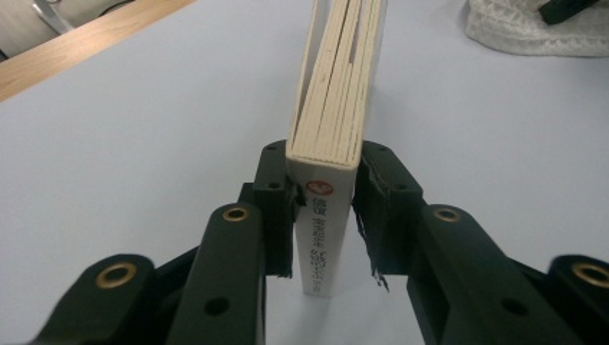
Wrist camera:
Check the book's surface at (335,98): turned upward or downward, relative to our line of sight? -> Up
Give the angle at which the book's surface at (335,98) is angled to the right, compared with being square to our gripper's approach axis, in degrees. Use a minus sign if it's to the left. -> -3
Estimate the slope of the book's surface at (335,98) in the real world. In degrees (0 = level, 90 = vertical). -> 10 degrees
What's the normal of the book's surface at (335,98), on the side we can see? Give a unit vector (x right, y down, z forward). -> x=-0.04, y=-0.40, z=-0.92
